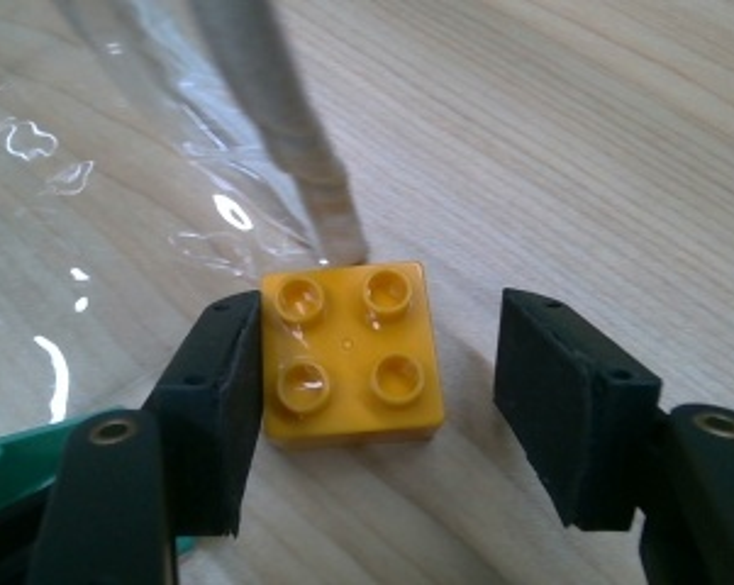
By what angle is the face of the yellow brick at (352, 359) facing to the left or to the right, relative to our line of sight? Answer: 5 degrees to the left.
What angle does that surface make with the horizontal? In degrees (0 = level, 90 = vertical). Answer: 3 degrees.
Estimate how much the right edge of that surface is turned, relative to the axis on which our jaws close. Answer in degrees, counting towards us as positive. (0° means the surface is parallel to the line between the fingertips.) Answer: 7
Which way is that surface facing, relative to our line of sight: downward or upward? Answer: Upward.
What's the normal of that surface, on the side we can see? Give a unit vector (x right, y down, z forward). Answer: [-0.05, -0.34, -0.94]
